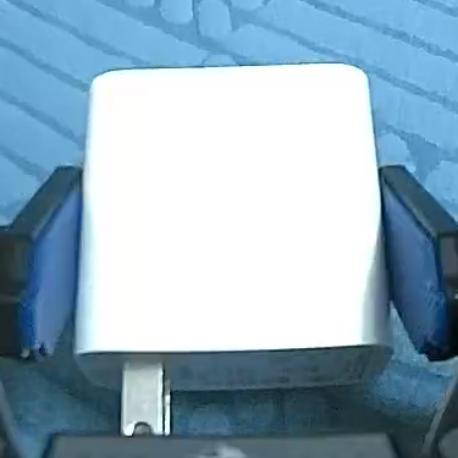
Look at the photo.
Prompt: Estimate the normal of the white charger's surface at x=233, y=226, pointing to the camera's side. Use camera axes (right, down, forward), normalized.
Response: (-0.03, -0.37, -0.93)

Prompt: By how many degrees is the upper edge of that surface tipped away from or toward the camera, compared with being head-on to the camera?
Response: 22 degrees away

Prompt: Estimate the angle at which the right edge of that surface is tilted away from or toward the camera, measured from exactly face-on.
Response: 2 degrees toward

